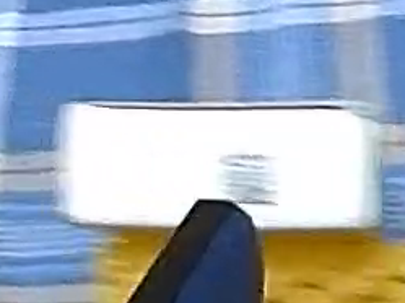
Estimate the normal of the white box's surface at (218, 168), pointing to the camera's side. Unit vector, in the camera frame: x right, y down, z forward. [-0.21, -0.15, -0.97]
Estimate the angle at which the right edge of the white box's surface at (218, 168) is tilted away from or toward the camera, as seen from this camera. 12° toward the camera.
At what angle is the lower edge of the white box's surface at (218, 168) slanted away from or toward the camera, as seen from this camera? 8° toward the camera.
